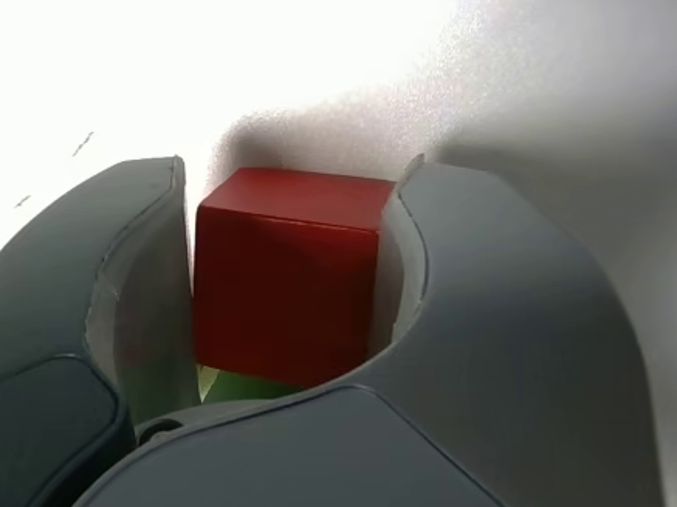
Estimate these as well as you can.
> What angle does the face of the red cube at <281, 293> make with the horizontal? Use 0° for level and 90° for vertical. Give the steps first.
Normal (right, down, forward): [-0.08, 0.22, -0.97]
Up: [-0.11, 0.36, -0.93]
Result: 8 deg
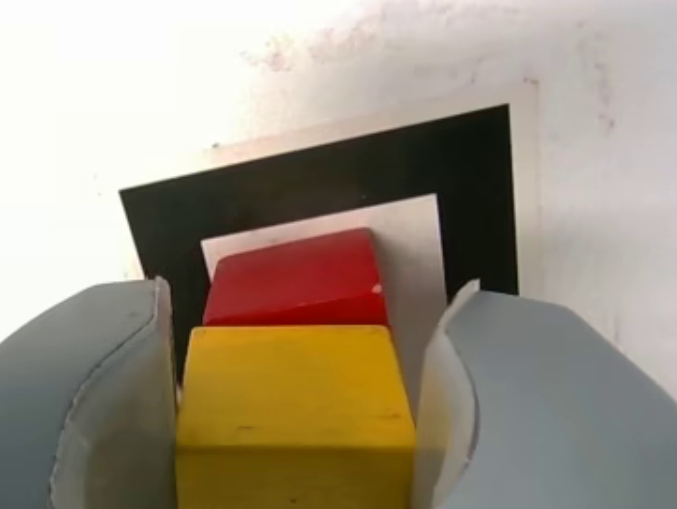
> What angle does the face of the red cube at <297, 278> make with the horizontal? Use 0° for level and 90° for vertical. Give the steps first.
Normal (right, down, forward): [-0.15, -0.92, -0.36]
Up: [0.05, 0.38, -0.93]
Result: 89 deg
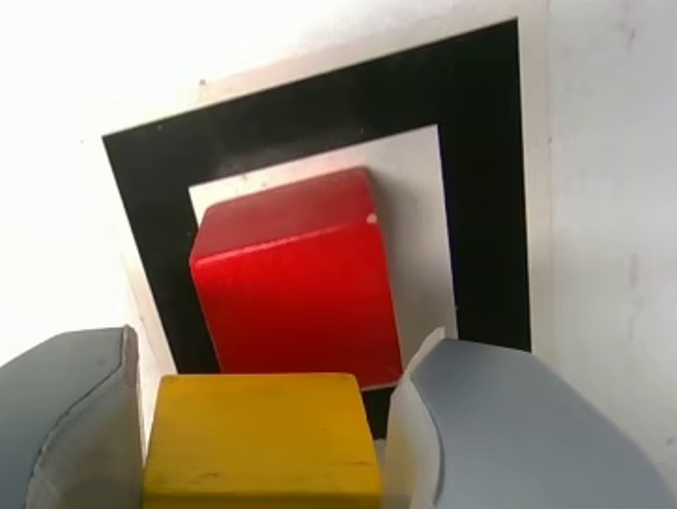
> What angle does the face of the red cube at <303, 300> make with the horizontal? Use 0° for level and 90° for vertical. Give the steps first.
Normal (right, down, forward): [0.04, 0.35, -0.94]
Up: [0.05, 0.38, -0.93]
Result: 2 deg
